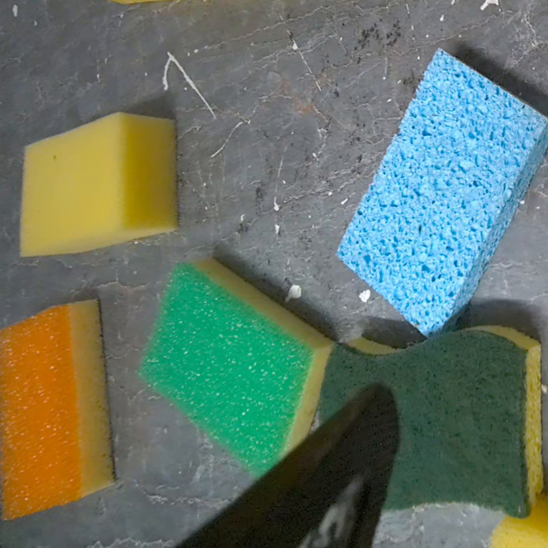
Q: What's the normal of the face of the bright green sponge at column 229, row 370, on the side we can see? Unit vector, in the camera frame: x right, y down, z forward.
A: [-0.78, 0.09, -0.62]
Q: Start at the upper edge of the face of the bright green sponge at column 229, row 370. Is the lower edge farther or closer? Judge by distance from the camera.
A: farther
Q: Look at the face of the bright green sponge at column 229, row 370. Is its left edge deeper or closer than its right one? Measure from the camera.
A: deeper
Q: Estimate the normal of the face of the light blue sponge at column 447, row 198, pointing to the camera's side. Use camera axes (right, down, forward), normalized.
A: [-0.79, 0.09, -0.61]
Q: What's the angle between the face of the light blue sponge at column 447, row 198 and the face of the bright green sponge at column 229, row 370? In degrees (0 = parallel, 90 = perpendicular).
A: 1°
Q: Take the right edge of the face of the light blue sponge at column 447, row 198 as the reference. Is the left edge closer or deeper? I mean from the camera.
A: deeper
